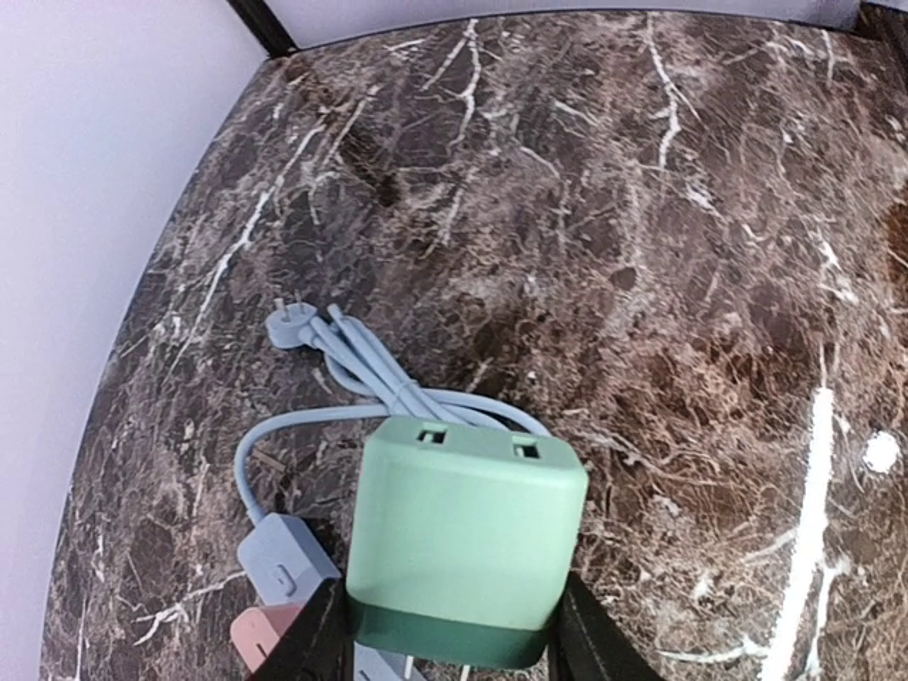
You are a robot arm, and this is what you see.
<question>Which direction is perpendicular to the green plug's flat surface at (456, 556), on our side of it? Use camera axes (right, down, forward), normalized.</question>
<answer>(-0.08, 0.01, -1.00)</answer>
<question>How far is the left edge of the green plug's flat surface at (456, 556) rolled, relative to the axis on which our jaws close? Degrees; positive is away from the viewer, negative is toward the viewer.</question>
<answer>5</answer>
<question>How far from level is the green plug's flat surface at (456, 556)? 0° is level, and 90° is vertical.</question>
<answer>27 degrees.</answer>
